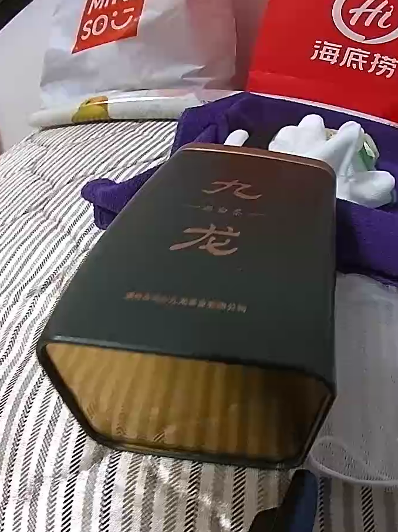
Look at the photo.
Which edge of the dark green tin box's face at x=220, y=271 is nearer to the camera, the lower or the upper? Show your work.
Normal (right, down, forward): x=-0.02, y=-0.77, z=-0.64
Result: the lower edge
